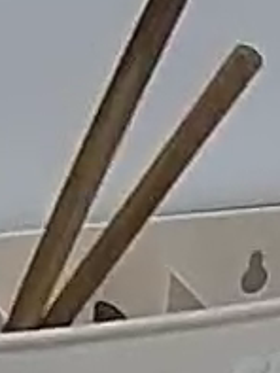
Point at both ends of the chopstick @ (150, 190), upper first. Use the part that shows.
(253, 48) and (48, 334)

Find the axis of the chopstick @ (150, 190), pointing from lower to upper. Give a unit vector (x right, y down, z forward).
x=0.52, y=-0.74, z=-0.43

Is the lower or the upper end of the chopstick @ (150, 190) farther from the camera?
Lower.

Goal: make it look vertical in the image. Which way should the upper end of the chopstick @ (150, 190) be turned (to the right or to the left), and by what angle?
Turn it 36 degrees left.

